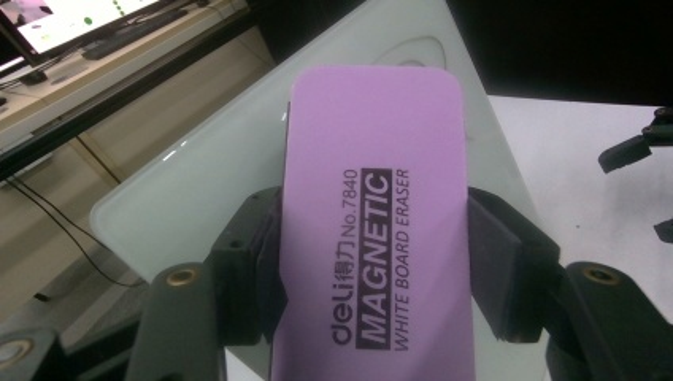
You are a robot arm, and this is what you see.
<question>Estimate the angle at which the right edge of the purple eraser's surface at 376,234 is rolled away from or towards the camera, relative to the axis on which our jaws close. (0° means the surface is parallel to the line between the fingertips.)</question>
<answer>1° away</answer>
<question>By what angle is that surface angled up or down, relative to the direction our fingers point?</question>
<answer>26° up</answer>
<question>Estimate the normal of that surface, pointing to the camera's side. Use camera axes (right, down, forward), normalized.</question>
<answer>[0.03, -0.15, -0.99]</answer>
